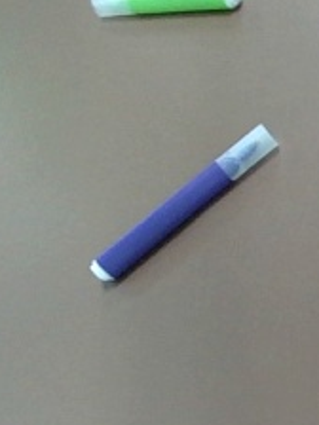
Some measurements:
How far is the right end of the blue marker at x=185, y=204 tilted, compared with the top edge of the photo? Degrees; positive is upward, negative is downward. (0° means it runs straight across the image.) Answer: 39
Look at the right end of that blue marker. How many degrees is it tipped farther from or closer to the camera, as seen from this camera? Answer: Closer by 5 degrees.
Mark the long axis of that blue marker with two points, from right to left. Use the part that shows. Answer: x=270, y=134 and x=97, y=277
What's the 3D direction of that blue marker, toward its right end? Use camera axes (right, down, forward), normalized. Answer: (0.74, -0.66, -0.12)
